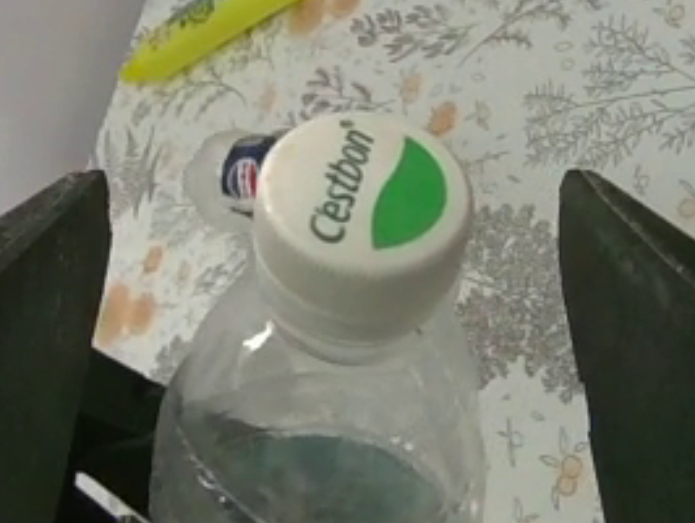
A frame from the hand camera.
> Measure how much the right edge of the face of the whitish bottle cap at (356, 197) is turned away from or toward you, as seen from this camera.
away from me by 3 degrees
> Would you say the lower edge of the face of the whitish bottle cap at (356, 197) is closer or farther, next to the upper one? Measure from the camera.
closer
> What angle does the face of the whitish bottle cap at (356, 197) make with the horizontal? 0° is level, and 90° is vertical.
49 degrees
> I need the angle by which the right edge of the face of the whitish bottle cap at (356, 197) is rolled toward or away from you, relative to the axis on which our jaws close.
away from me by 2 degrees
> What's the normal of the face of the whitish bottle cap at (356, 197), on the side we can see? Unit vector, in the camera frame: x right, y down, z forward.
(0.04, -0.53, -0.85)
